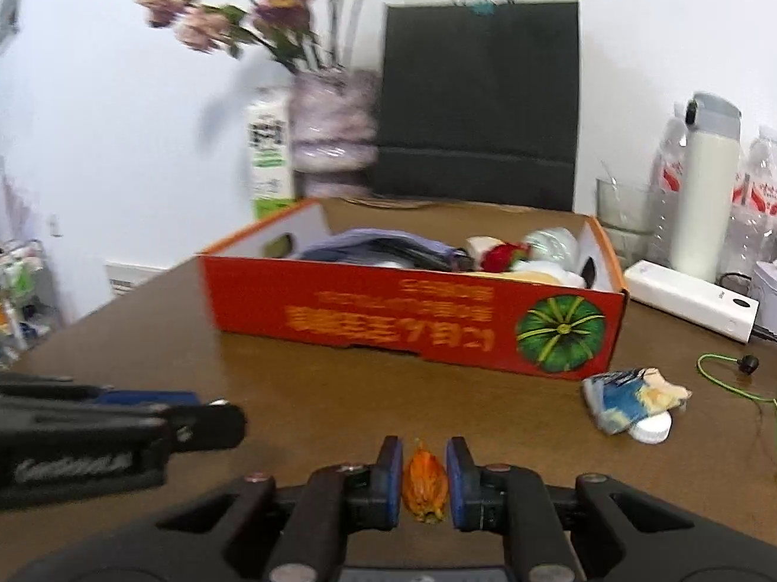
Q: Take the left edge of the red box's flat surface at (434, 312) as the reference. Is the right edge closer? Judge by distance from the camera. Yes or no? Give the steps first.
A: Normal (right, down, forward): (-0.31, 0.44, -0.84)
Result: Yes
